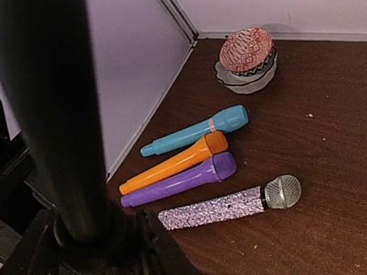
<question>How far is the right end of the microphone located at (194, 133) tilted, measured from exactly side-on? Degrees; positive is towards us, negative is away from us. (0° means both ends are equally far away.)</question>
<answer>23</answer>
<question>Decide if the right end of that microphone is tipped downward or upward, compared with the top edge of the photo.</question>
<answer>upward</answer>
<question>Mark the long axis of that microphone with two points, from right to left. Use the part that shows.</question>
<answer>(246, 111) and (141, 153)</answer>
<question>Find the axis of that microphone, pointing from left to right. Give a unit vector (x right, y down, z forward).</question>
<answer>[0.86, -0.32, -0.41]</answer>
